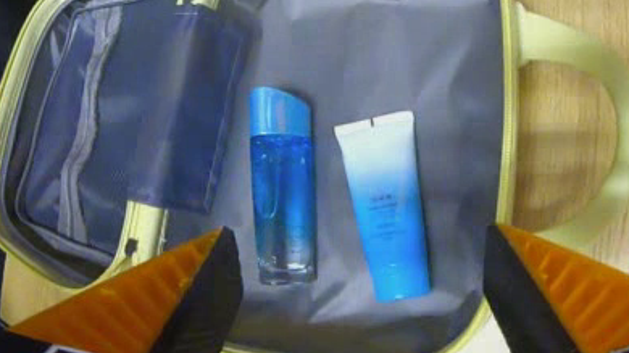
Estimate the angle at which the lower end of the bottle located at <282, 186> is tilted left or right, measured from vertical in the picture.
Right by 2°
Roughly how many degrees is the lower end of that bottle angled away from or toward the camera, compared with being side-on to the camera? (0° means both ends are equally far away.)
Toward by 2°
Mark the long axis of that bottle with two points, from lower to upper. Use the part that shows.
<286, 284> and <279, 87>
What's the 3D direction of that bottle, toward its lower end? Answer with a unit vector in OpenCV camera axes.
(0.03, 1.00, -0.05)
